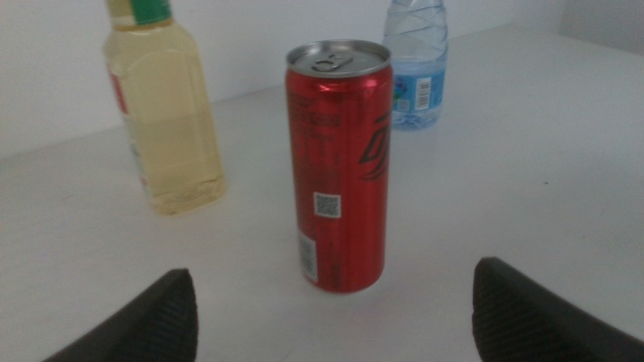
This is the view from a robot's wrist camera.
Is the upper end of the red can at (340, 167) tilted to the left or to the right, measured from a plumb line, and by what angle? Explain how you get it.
Ends: upper (339, 40); lower (341, 292)
Axis, lower to upper (right, down, forward): x=-0.03, y=-0.80, z=-0.59
Up: x=-0.07, y=-0.85, z=-0.53
Result: right by 2°
